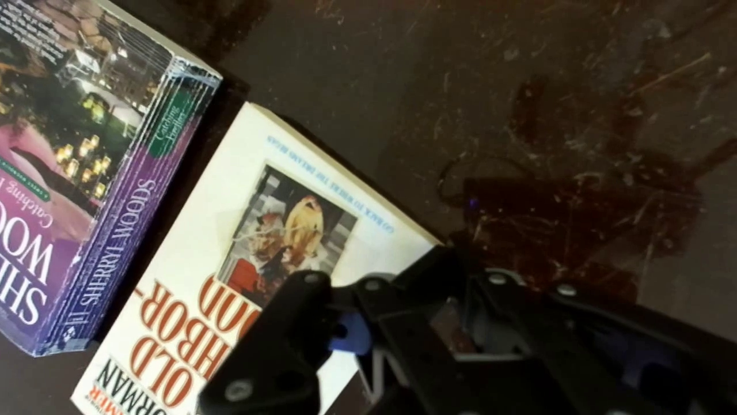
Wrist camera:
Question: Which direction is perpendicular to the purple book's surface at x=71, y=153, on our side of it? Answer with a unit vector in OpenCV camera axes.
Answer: [-0.25, 0.01, -0.97]

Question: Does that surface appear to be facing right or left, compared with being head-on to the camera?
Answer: left

